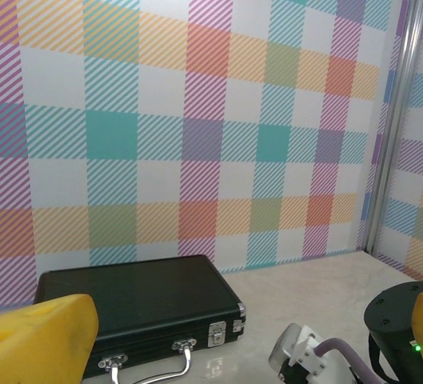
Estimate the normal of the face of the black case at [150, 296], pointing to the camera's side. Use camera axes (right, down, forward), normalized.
[0.07, -0.96, -0.26]
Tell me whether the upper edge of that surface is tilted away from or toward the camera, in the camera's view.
Away from the camera
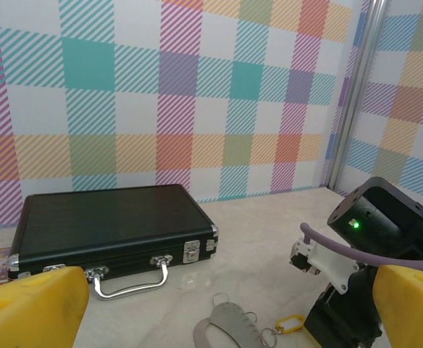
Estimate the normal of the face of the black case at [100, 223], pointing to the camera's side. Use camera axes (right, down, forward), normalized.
[0.10, -0.93, -0.36]
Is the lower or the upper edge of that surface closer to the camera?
The lower edge
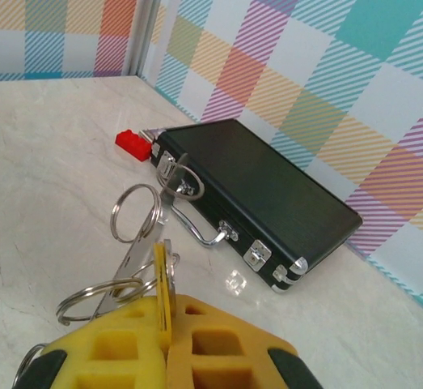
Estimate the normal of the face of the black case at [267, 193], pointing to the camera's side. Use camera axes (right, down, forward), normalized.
[0.37, -0.72, -0.59]
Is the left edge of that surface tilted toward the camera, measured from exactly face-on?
Yes
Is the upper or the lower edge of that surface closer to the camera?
The lower edge
